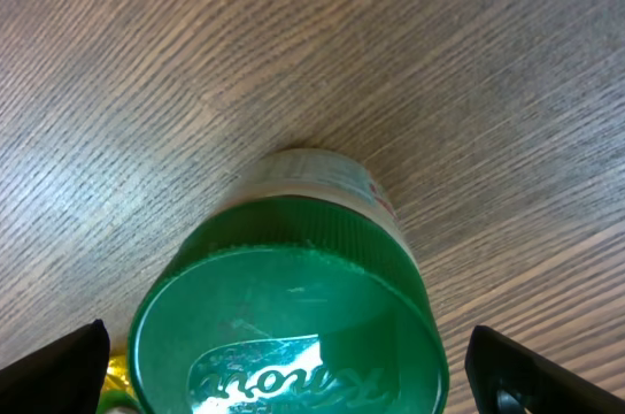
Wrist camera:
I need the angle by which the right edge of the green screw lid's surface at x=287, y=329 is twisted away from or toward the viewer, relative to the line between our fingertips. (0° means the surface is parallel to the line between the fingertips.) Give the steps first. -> Normal (right, down, forward): (-0.05, 0.32, -0.94)
Line between the fingertips: (1.00, 0.01, 0.06)
Result: Toward the viewer by 6 degrees
